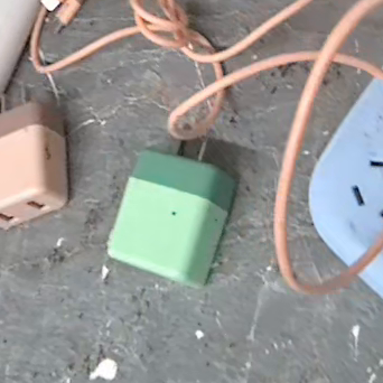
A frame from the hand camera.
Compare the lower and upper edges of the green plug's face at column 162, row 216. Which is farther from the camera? upper
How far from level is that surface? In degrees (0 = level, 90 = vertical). 1 degree
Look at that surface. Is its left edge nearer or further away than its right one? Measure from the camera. further away
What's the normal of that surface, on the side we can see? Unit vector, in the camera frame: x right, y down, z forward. [-0.44, -0.30, -0.85]
